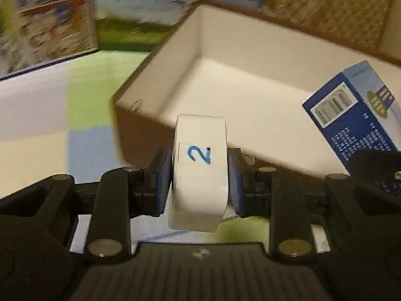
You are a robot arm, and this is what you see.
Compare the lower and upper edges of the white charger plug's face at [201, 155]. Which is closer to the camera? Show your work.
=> Normal (right, down, forward): [0.04, -0.60, -0.80]
Result: the lower edge
